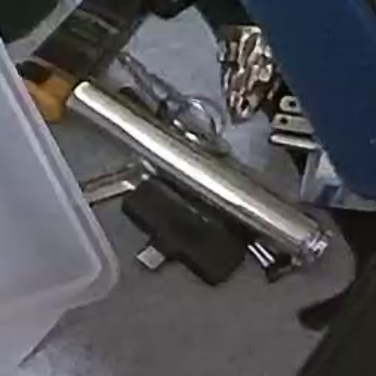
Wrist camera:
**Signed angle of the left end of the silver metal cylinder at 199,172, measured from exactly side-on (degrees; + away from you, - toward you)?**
1

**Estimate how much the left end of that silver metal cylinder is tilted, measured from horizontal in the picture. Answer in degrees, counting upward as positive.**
32

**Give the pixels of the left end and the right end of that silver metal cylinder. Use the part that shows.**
72,90 and 327,247

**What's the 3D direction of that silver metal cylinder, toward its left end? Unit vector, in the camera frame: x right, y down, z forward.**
(-0.82, -0.57, 0.02)

